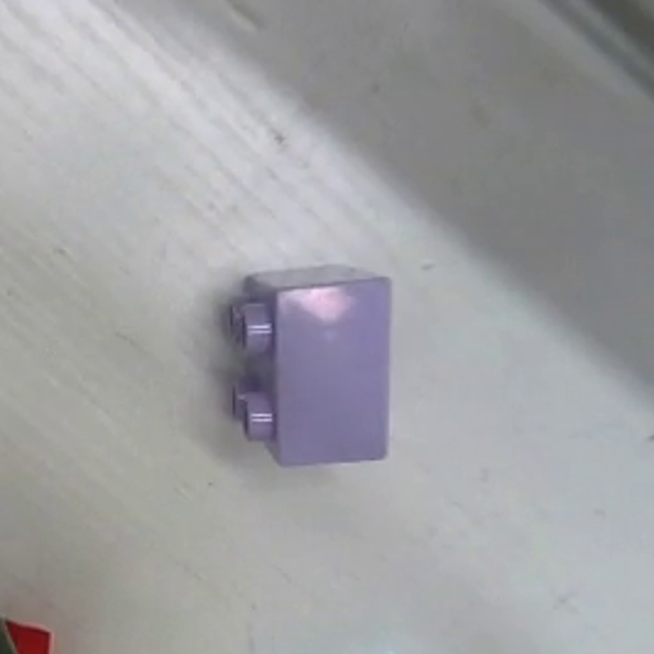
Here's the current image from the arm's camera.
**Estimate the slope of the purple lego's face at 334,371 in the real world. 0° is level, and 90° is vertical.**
1 deg

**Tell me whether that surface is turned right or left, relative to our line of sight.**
right

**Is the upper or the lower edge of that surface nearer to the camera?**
upper

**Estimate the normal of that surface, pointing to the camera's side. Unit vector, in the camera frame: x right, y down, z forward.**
[0.23, 0.11, -0.97]

